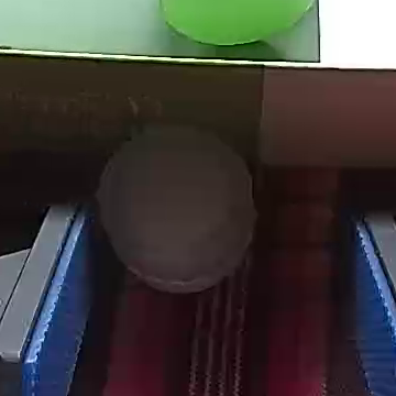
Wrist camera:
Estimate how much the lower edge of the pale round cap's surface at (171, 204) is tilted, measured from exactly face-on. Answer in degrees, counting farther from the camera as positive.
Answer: -12
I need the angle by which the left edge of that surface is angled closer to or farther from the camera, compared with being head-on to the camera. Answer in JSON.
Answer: {"direction": "farther", "degrees": 5}
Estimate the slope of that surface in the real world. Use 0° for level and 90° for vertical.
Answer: 12 deg
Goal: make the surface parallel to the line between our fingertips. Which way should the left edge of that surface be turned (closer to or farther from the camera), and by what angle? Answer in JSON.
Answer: {"turn": "closer", "degrees": 2}
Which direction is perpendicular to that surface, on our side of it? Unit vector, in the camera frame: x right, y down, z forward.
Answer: x=-0.05, y=-0.22, z=-0.97
